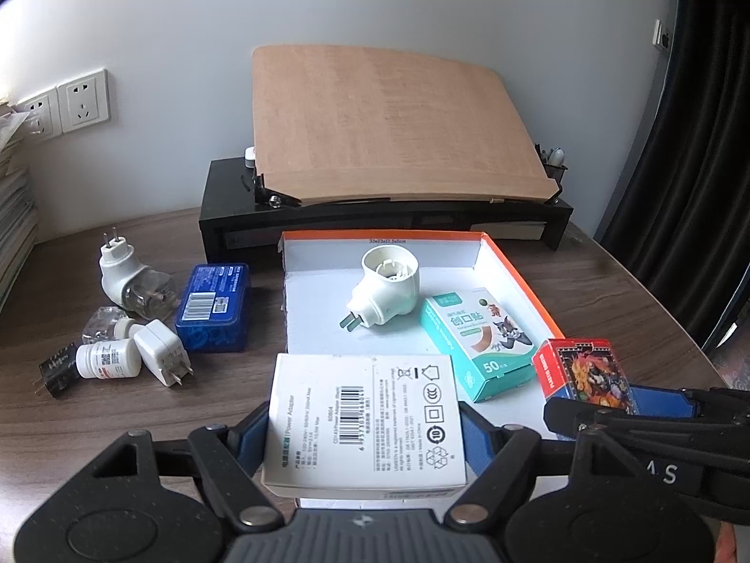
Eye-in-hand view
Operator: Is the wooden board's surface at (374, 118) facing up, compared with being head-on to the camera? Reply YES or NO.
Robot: YES
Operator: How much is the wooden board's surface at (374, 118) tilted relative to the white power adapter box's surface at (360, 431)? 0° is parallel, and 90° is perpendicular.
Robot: 28°
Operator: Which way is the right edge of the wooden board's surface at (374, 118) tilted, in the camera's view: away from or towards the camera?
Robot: Away
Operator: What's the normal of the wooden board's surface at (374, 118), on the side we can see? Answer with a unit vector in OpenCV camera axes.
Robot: (0.27, -0.30, -0.91)
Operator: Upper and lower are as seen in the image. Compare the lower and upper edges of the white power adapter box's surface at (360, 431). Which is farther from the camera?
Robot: Upper
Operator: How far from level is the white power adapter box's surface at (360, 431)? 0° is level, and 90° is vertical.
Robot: 11°
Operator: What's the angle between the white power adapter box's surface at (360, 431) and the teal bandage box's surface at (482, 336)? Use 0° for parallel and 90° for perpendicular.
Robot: 10°
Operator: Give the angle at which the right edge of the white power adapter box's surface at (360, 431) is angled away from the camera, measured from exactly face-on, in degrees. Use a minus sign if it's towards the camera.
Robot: 0
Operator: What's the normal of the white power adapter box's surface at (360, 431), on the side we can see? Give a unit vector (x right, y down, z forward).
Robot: (0.03, -0.68, -0.73)
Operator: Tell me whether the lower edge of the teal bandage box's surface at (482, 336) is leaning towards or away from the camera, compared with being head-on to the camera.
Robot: Towards
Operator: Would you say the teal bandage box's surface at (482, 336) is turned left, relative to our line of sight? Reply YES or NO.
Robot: NO
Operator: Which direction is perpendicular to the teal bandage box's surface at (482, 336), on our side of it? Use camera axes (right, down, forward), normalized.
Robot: (0.11, -0.79, -0.60)
